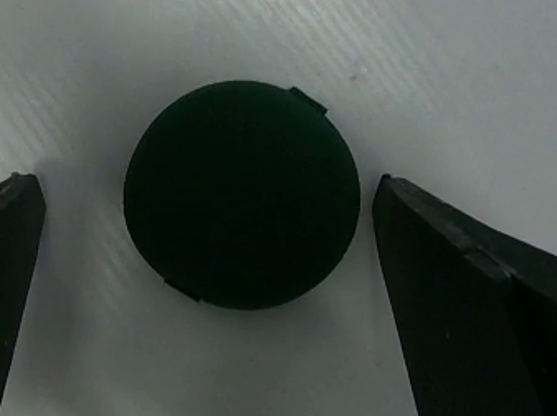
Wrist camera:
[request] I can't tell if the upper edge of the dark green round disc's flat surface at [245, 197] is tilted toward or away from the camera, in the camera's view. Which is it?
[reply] Toward the camera
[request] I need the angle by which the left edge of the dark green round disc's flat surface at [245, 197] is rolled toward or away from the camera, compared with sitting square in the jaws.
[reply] 3° away from the camera
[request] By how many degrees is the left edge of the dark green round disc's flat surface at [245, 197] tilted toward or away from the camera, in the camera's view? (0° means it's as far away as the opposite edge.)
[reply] 0°
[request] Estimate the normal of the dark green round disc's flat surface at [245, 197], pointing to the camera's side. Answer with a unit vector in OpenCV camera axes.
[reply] (0.04, 0.25, -0.97)
